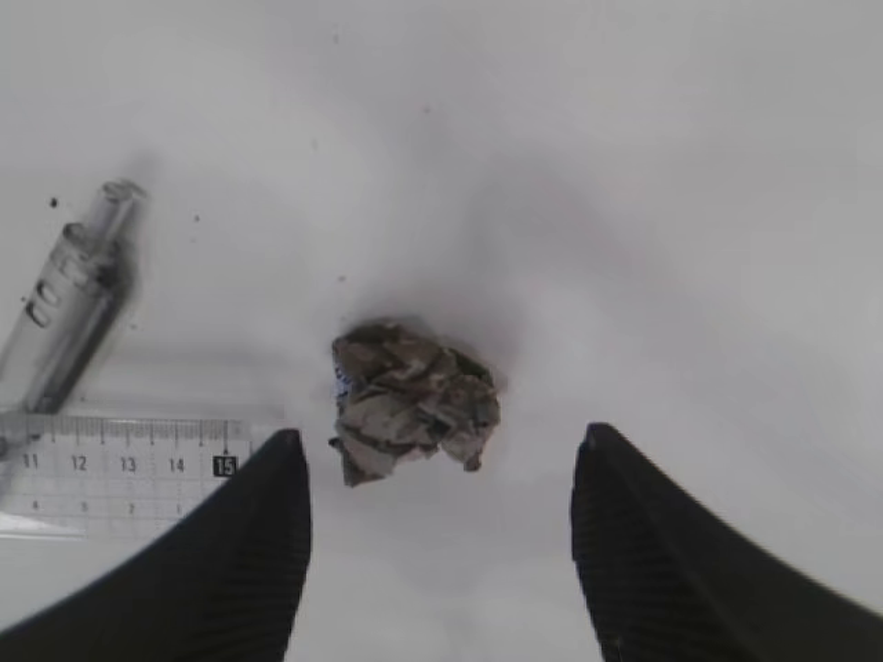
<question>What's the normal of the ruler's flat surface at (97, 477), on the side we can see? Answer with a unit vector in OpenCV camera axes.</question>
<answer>x=0.02, y=0.38, z=-0.93</answer>
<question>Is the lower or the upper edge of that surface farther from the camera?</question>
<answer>the lower edge</answer>
